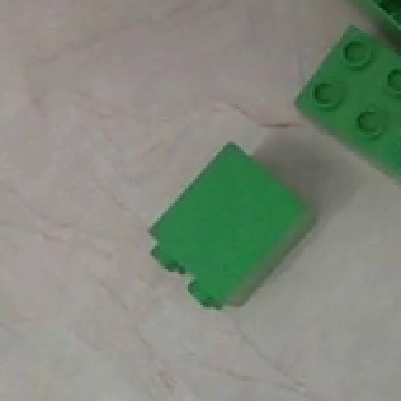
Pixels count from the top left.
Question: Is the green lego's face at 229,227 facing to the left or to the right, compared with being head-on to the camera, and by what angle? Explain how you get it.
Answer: Normal (right, down, forward): x=-0.21, y=-0.12, z=-0.97
Result: left by 10 degrees

